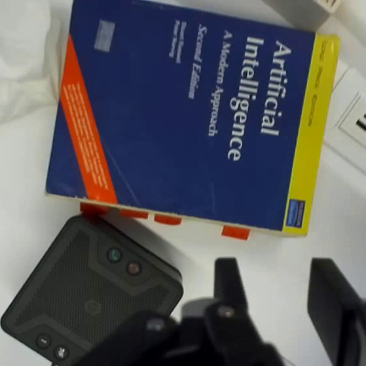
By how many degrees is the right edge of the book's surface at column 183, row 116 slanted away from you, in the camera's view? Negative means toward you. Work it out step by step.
Normal (right, down, forward): (0.07, -0.08, -0.99)
Result: 4

